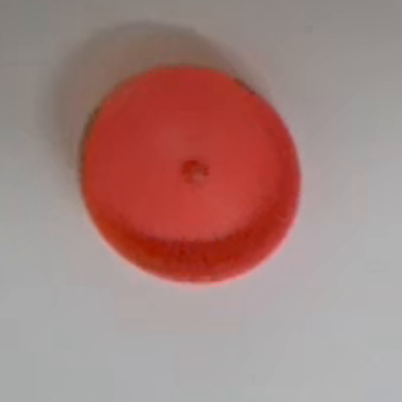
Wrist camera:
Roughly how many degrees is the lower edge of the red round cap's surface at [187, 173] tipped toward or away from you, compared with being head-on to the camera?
away from me by 3°
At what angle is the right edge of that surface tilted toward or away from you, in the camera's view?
toward me by 3°
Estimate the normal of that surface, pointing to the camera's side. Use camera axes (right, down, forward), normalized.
[-0.04, 0.07, -1.00]
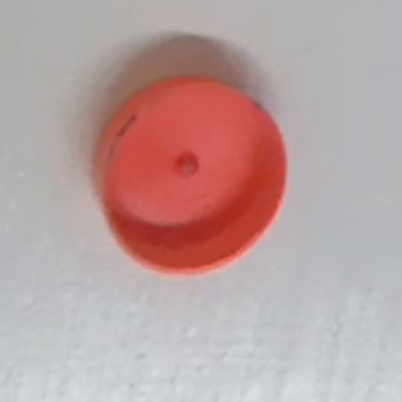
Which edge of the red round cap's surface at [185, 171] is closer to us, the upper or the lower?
the upper edge
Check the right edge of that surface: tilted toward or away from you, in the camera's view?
away from me
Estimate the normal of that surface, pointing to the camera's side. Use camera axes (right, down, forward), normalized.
[0.29, 0.32, -0.90]
